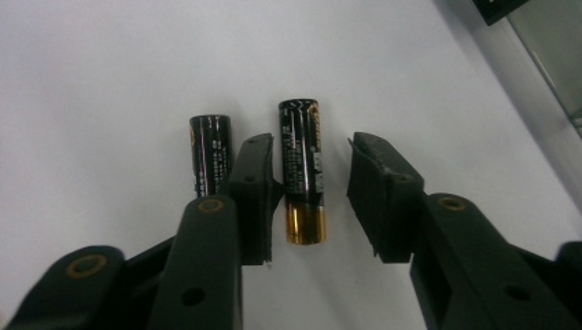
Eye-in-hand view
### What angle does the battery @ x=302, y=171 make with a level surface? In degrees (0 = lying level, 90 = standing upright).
0°

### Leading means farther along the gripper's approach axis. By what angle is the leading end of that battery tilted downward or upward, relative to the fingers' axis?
up by 74°

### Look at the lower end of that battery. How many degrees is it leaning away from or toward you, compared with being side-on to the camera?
away by 4°

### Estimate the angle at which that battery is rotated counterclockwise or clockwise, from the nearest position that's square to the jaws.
CCW by 4°

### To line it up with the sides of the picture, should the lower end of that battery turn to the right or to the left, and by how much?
turn it left by 3°

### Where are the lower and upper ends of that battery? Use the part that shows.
x=306, y=244 and x=298, y=99

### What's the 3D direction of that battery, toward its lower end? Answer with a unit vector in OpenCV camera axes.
(0.05, 1.00, 0.04)

